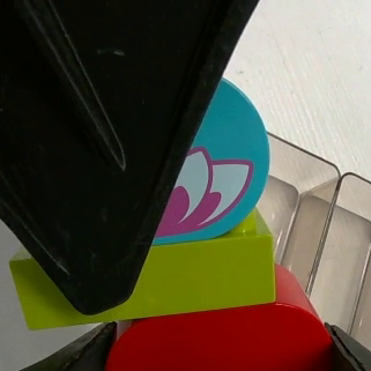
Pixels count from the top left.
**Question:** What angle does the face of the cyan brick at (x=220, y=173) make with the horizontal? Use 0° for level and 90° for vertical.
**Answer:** 29 degrees

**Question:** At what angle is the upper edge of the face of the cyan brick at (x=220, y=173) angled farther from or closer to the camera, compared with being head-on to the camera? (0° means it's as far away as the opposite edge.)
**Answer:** Closer by 11 degrees

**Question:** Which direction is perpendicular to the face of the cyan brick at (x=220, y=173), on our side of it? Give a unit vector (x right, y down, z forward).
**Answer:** (0.04, 0.22, -0.97)

